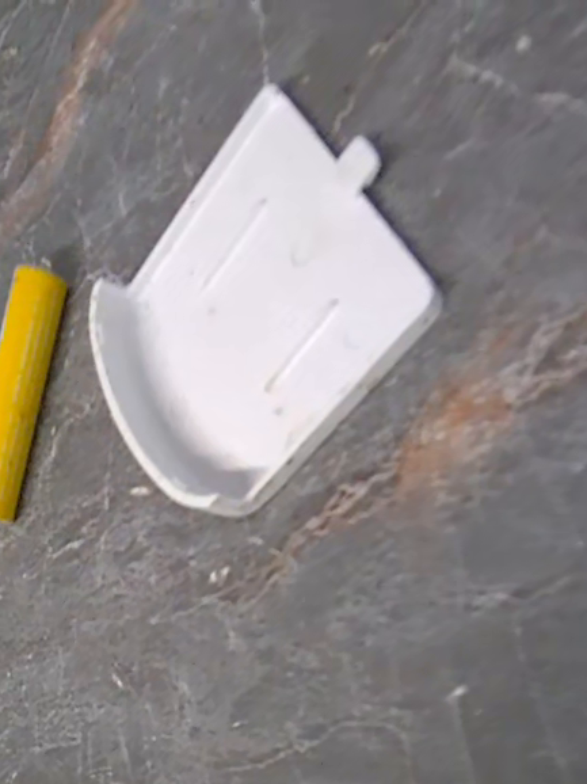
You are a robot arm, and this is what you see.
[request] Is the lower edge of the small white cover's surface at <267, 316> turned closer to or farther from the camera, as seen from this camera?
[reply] closer
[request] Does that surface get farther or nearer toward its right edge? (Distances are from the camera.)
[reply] nearer
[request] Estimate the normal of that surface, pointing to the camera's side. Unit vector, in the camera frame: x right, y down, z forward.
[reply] x=-0.58, y=-0.33, z=-0.75
